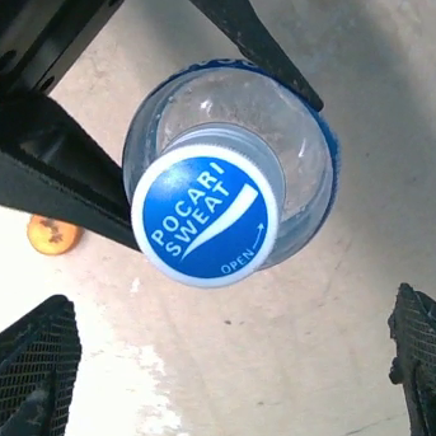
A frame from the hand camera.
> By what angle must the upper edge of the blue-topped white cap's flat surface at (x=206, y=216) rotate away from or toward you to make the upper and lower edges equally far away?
Turn it 17 degrees away from me.
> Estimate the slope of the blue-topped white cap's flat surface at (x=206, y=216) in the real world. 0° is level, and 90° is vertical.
19 degrees.
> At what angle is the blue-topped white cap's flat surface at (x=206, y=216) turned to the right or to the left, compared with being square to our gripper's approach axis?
5 degrees left.
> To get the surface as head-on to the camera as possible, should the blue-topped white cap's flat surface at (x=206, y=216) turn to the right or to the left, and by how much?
Turn it 9 degrees right.
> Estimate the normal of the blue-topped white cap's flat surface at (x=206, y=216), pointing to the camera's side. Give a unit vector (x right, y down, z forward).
[-0.13, 0.29, -0.95]
